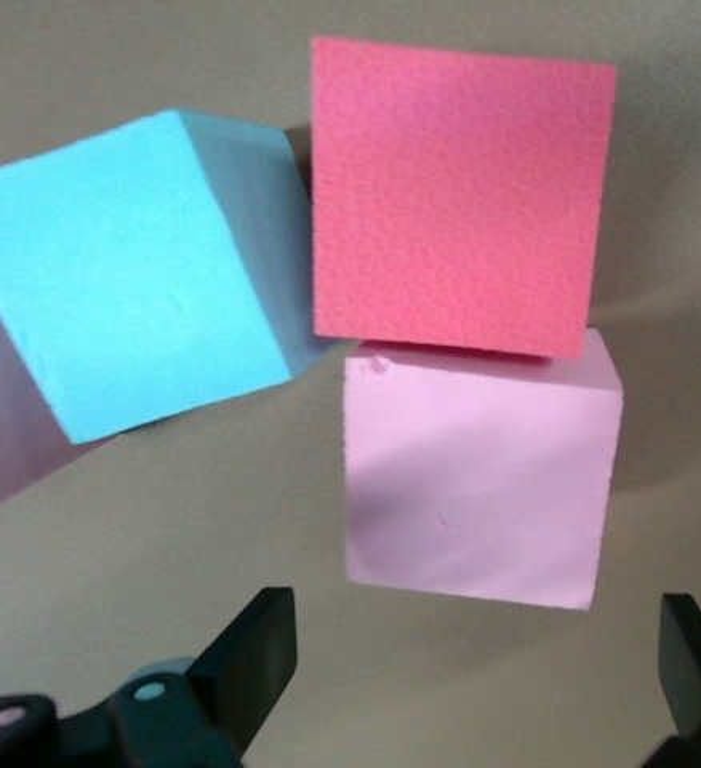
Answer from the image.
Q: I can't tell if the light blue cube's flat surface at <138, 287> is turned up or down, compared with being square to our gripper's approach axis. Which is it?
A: Down.
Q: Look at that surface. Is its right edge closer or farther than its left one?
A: Closer.
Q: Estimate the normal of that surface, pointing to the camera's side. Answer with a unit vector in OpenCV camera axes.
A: (-0.27, 0.30, -0.92)
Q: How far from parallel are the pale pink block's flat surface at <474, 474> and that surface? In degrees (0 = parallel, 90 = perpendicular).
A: 2°.
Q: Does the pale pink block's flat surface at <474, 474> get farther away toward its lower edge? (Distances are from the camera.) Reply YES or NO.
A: YES
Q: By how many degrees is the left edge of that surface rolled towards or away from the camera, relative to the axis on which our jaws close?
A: 3° away from the camera.
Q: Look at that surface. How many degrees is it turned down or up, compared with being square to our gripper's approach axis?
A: 14° down.
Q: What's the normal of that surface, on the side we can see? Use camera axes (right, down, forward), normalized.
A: (-0.29, 0.31, -0.91)
